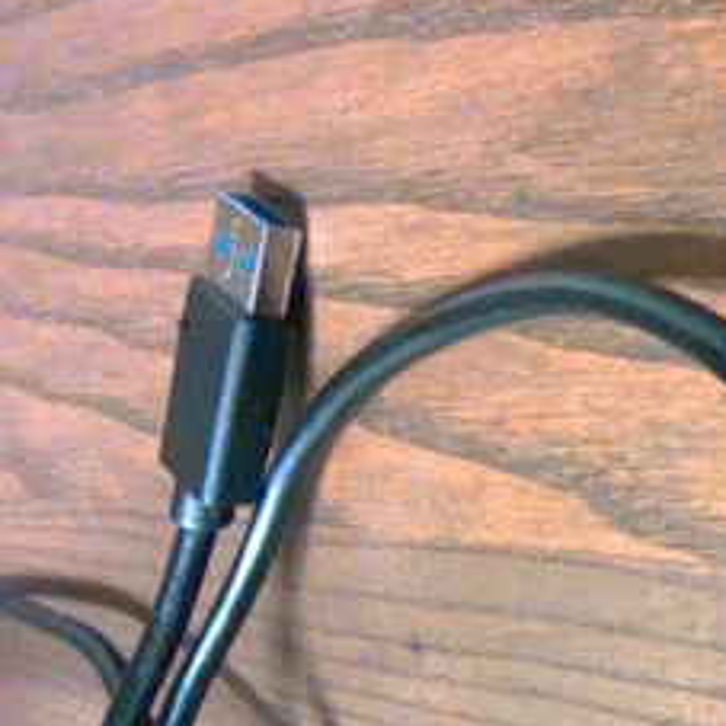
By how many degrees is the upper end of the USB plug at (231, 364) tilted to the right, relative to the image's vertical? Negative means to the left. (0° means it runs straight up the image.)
11
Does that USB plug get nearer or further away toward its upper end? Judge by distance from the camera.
Nearer
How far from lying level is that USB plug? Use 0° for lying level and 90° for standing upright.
11 deg
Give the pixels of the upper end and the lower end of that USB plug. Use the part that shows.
(263, 201) and (199, 527)
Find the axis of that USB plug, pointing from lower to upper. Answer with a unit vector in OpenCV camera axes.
[0.22, -0.91, -0.34]
